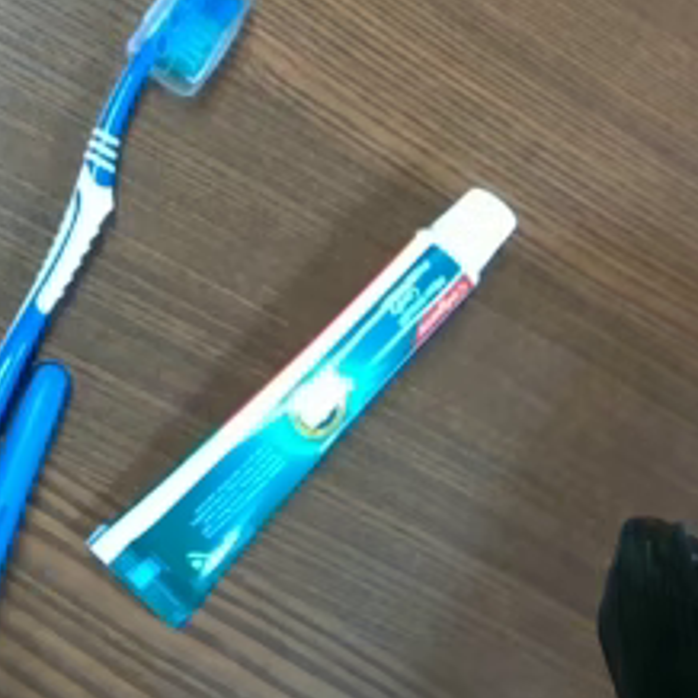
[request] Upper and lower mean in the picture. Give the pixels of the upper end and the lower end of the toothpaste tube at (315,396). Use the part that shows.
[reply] (499,201) and (129,590)
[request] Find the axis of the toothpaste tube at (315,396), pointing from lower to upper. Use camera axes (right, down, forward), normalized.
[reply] (0.68, -0.72, 0.11)
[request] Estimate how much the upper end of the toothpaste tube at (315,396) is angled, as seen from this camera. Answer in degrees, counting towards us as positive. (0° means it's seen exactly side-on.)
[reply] -4
